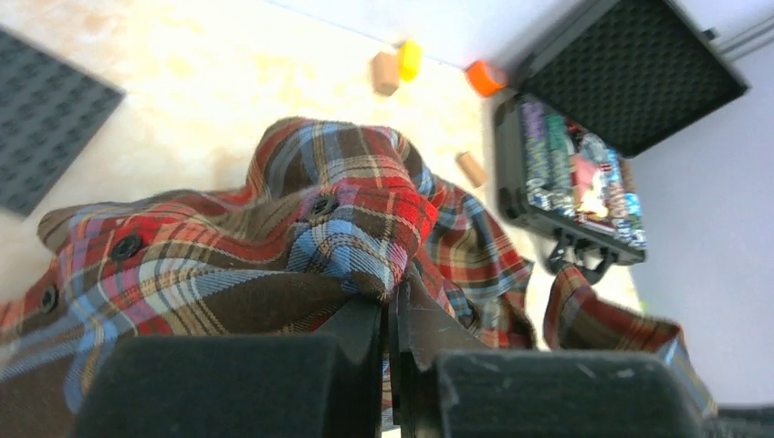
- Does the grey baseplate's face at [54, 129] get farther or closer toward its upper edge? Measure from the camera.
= Farther.
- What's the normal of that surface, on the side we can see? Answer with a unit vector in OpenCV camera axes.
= (0.55, -0.28, -0.79)
